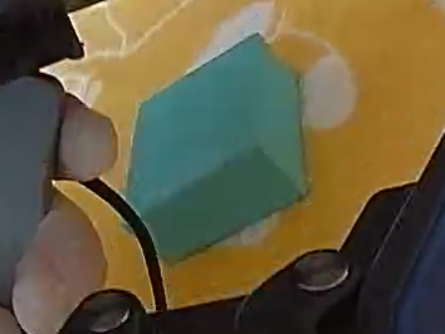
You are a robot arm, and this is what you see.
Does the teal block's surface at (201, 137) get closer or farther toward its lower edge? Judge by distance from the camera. Closer.
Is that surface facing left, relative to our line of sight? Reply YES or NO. YES
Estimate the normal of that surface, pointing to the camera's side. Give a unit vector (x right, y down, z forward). (-0.61, -0.59, -0.52)
